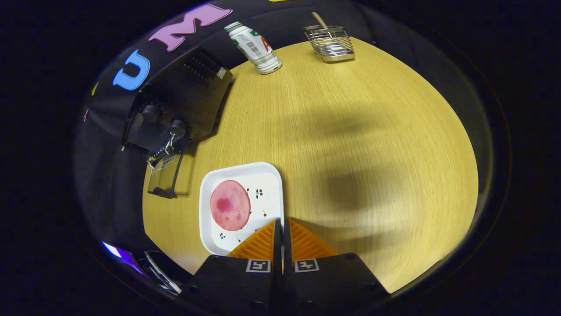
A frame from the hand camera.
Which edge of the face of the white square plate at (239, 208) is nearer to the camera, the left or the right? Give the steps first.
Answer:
Normal (right, down, forward): (-0.36, -0.31, -0.88)
Result: Right.
